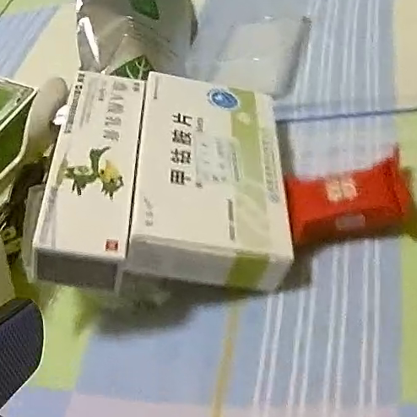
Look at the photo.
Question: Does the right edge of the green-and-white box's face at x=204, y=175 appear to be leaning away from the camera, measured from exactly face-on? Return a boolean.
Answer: True

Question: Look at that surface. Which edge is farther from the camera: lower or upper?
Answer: Upper

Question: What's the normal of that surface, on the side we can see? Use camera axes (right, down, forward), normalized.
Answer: [0.22, -0.66, -0.72]

